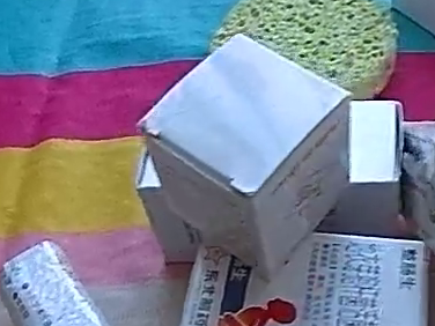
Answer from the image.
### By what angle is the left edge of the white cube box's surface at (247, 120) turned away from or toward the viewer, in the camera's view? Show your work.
Normal (right, down, forward): x=-0.17, y=-0.60, z=-0.78
Result: 10 degrees away from the viewer.

